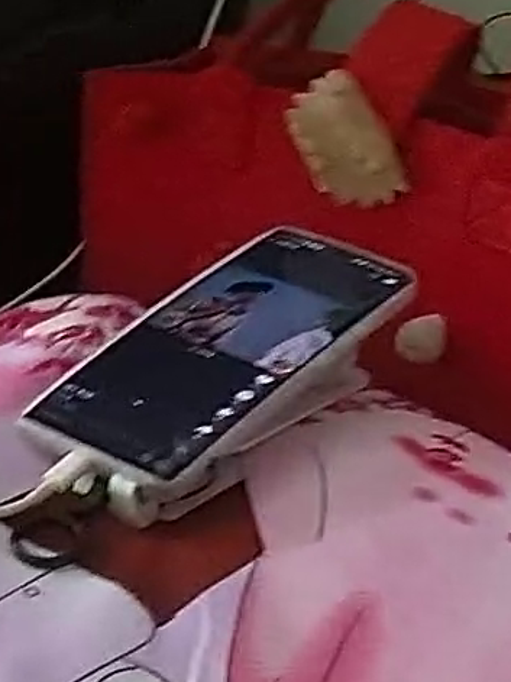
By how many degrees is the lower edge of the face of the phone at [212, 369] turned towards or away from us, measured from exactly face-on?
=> 50° towards
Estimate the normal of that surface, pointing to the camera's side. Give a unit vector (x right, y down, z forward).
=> x=-0.04, y=-0.78, z=-0.62
